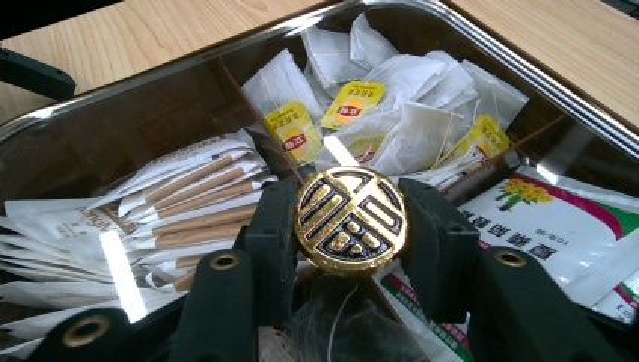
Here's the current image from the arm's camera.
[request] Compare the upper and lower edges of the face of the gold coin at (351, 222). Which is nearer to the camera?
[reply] the lower edge
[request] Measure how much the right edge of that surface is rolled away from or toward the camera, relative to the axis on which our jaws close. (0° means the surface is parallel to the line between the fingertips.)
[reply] toward the camera by 5 degrees
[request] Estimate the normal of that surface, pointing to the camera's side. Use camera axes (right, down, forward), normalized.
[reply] [-0.08, -0.52, -0.85]
